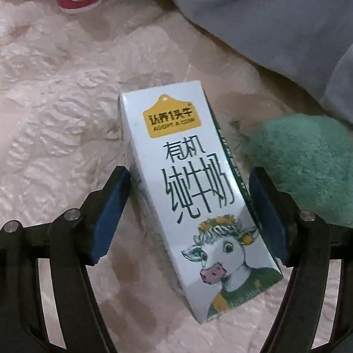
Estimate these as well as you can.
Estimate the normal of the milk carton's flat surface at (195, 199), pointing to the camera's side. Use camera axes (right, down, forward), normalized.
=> (0.14, -0.20, -0.97)
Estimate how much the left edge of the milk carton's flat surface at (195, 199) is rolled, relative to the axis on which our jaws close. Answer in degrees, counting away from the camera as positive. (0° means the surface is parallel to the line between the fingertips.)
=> -10
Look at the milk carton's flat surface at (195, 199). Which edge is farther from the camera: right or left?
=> Right
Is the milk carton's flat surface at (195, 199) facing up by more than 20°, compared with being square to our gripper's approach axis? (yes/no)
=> Yes
